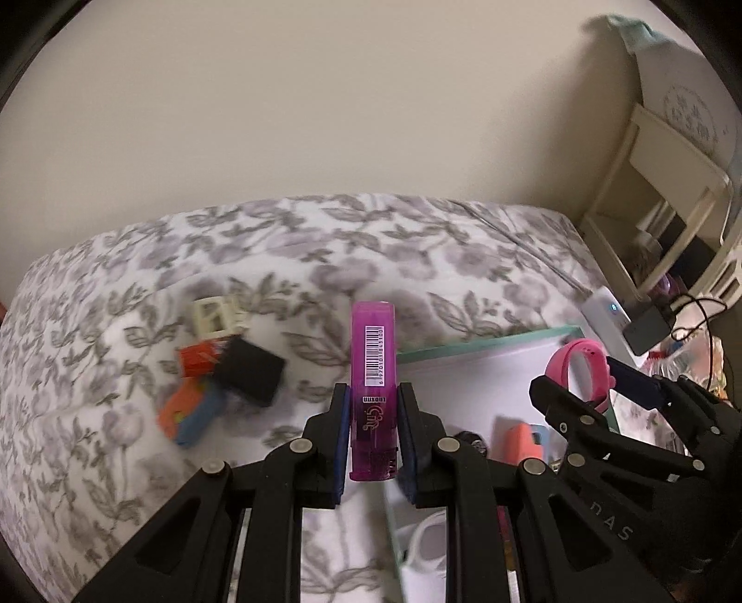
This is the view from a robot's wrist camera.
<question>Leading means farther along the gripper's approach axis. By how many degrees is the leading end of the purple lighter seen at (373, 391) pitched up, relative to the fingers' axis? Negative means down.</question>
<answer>62</answer>
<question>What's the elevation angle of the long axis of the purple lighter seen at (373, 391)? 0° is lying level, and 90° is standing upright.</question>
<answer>20 degrees</answer>
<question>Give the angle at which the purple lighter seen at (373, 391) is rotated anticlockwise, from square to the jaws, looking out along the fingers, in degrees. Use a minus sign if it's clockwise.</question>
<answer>0</answer>
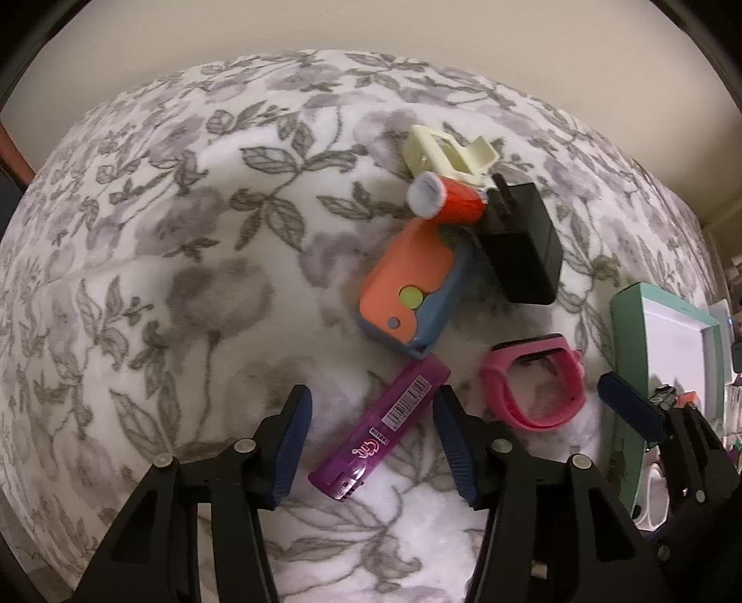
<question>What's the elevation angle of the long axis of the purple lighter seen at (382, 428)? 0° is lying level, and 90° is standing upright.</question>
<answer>5 degrees</answer>
